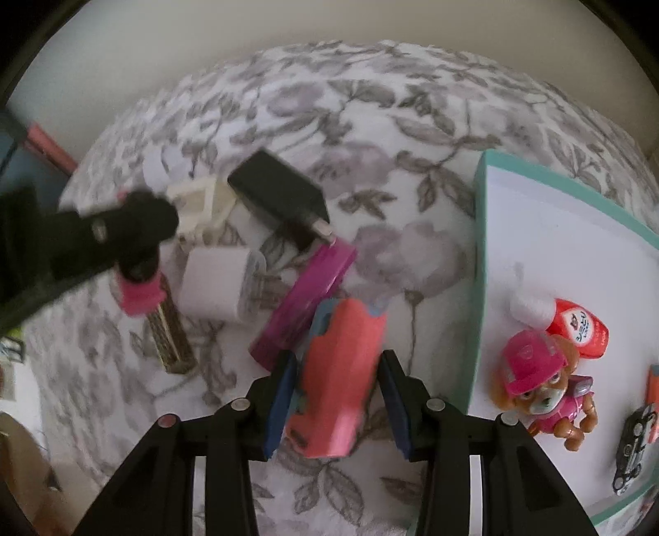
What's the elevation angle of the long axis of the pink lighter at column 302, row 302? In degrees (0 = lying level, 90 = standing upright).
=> 1°
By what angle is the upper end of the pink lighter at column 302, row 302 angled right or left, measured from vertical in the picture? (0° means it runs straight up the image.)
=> 35° right
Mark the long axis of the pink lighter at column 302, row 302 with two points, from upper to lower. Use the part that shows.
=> column 346, row 240 and column 259, row 364
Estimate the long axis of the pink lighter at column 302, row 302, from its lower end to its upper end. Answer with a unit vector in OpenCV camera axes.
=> x=0.57, y=-0.80, z=0.20
